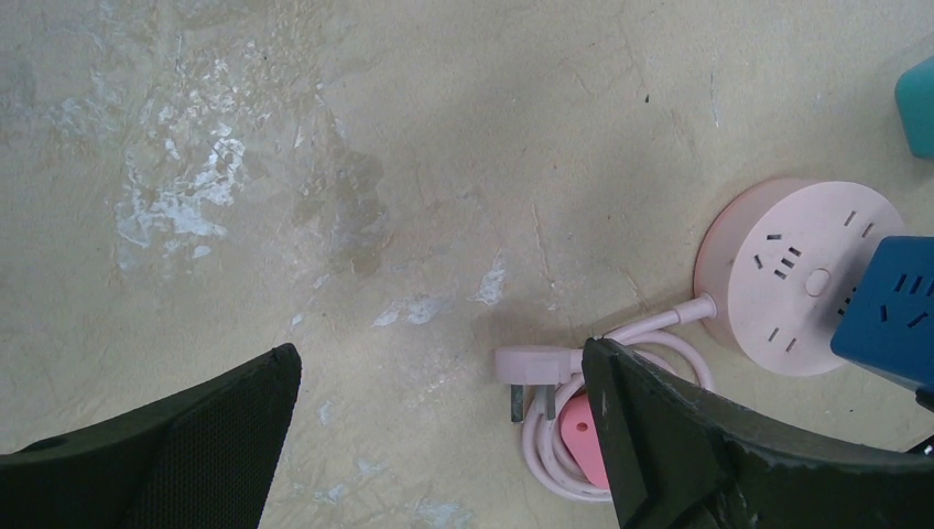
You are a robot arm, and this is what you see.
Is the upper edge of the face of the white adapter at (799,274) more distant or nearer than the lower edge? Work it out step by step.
Normal (right, down, forward): (0.12, 0.22, -0.97)
Result: Nearer.
